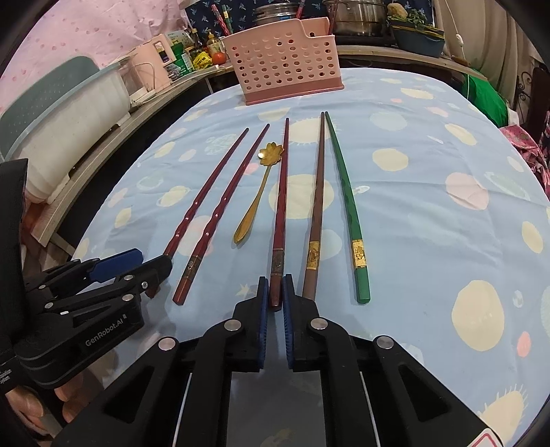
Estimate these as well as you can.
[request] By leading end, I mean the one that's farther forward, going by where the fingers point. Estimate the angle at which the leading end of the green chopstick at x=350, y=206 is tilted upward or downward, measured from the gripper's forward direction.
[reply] 40° up
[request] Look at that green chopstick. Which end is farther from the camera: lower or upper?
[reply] upper
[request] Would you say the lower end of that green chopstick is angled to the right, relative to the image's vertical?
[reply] yep
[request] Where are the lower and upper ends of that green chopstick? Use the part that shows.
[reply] x=364, y=304 and x=325, y=111
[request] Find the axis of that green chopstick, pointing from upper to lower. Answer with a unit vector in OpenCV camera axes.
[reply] (-0.08, 0.79, -0.61)
